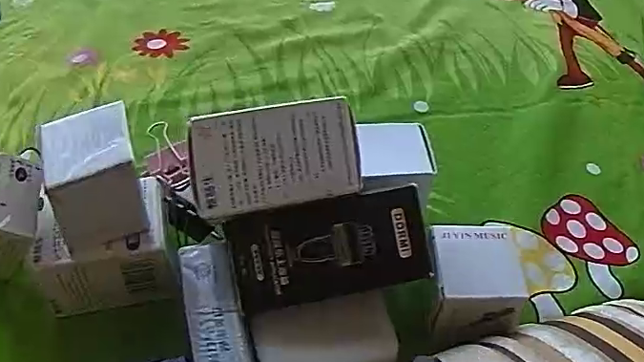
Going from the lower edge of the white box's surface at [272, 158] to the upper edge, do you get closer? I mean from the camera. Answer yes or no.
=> No.
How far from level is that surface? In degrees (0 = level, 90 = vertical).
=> 32°.
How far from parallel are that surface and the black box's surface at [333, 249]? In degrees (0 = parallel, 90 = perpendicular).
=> 10°.
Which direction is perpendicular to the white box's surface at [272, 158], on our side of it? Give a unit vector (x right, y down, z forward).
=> x=0.10, y=-0.13, z=-0.99
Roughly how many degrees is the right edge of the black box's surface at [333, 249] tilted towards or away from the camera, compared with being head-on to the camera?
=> Towards by 3°.
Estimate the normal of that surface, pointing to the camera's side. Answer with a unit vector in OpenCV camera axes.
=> x=-0.07, y=-0.10, z=-0.99
